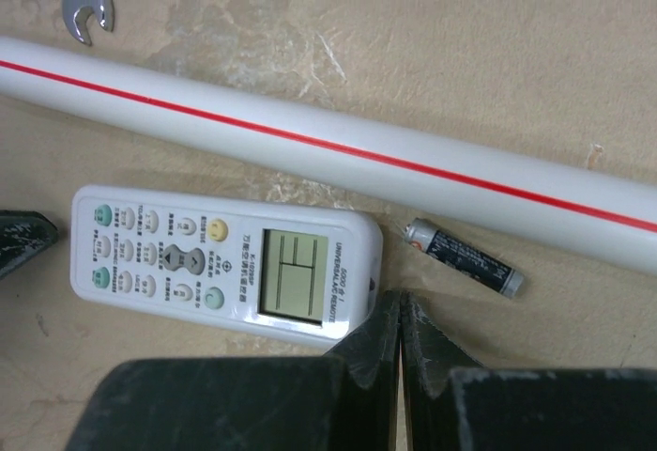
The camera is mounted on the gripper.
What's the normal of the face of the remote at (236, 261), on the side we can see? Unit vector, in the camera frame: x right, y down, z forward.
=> (-0.42, 0.04, -0.91)
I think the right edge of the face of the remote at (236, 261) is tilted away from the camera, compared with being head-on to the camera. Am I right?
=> No.
